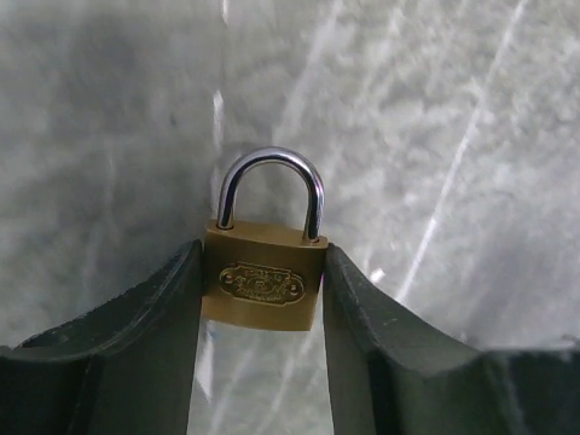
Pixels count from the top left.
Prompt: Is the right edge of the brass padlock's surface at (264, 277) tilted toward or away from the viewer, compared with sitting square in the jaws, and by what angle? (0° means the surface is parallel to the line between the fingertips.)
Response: 0 degrees

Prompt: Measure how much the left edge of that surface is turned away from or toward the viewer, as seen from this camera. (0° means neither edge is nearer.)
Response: away by 4 degrees

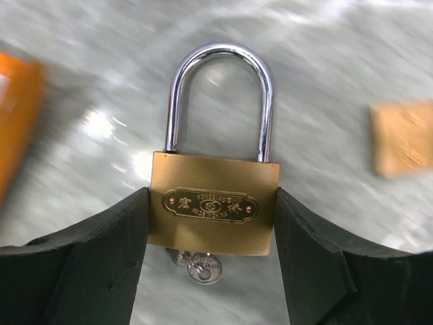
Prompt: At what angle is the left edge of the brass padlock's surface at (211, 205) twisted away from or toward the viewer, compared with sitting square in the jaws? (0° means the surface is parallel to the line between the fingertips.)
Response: 0 degrees

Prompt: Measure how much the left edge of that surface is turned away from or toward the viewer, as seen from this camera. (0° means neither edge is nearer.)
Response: away by 3 degrees

